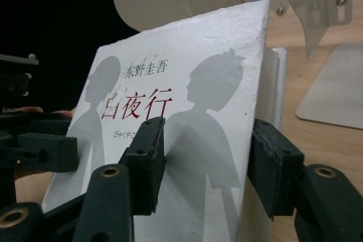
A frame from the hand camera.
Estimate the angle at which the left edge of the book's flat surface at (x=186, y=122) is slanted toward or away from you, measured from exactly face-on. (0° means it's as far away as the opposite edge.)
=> away by 33°
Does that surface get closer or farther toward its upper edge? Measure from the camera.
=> farther
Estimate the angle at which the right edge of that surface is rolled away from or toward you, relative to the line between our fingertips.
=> toward by 32°
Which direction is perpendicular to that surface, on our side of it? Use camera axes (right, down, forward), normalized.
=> (-0.54, -0.31, -0.79)
